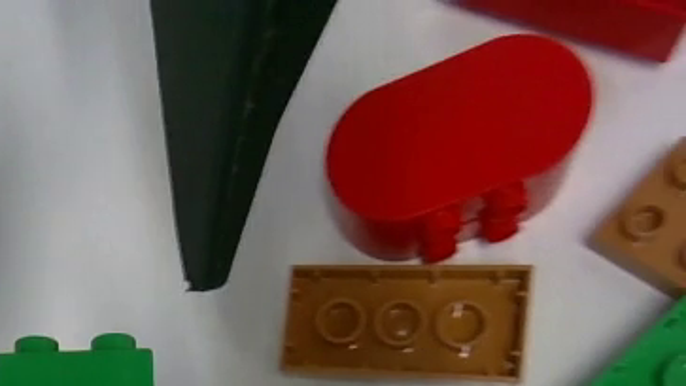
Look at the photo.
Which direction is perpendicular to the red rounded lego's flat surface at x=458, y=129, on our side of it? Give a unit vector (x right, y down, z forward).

[-0.10, -0.41, -0.91]

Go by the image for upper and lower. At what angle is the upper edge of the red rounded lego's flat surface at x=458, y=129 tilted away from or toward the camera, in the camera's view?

27° away.

